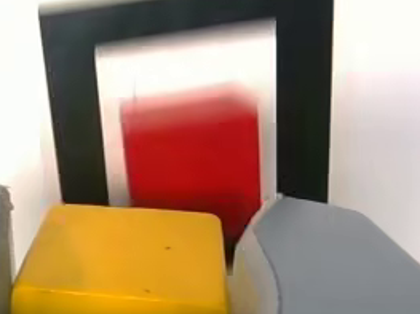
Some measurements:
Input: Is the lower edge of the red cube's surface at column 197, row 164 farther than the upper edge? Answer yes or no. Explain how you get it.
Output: Normal (right, down, forward): (0.12, 0.27, -0.96)
Result: yes
